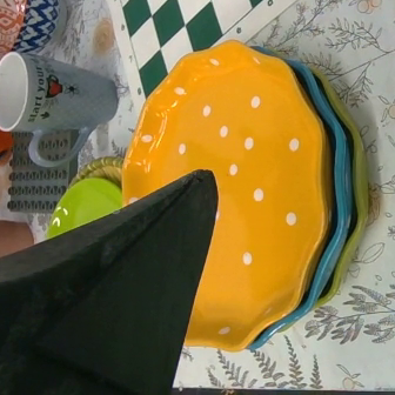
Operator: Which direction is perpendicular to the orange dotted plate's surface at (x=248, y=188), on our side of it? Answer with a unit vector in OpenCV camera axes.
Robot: (-0.78, -0.01, -0.62)
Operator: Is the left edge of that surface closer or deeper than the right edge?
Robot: deeper
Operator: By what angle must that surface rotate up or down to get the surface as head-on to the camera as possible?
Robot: turn it 1° down
